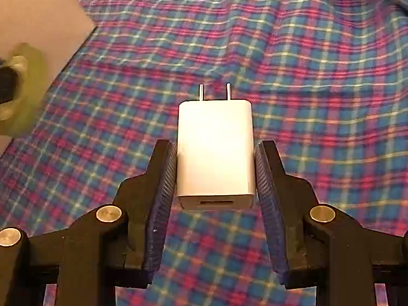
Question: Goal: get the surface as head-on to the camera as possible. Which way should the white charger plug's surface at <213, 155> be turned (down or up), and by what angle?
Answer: Turn it 27 degrees down

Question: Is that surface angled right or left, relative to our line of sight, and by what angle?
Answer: 8 degrees left

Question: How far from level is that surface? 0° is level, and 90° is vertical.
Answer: 10 degrees

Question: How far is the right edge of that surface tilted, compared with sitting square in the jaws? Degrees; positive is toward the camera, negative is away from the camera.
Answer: 7

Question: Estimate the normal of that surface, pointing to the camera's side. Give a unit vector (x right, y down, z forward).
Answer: [-0.14, -0.46, -0.88]

